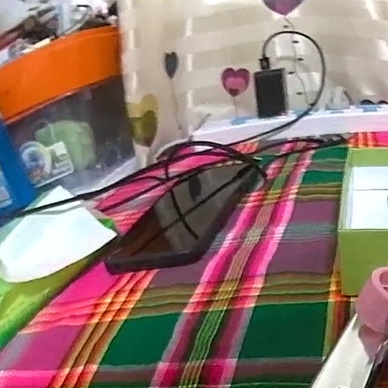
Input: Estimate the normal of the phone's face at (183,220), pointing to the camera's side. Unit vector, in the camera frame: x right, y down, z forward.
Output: x=-0.25, y=-0.91, z=-0.32
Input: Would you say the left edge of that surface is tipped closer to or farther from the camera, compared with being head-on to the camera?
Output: farther
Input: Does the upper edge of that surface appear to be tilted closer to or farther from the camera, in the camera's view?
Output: farther
